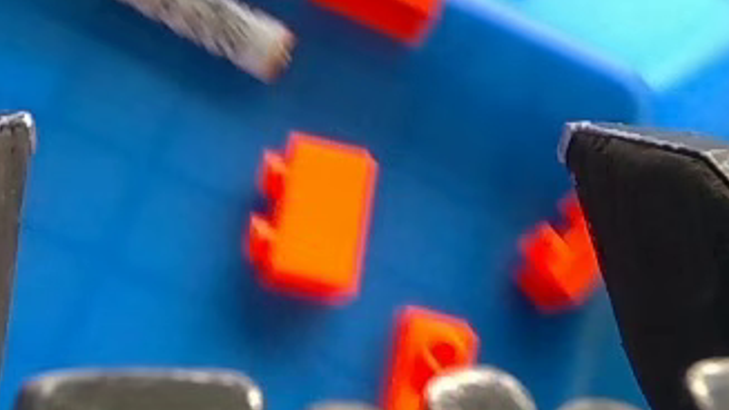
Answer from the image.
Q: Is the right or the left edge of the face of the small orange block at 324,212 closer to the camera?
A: The left edge.
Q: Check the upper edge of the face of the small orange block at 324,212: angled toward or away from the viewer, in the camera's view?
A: Away from the viewer.
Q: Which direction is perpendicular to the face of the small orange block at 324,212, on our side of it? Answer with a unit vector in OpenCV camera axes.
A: x=0.31, y=-0.29, z=-0.91
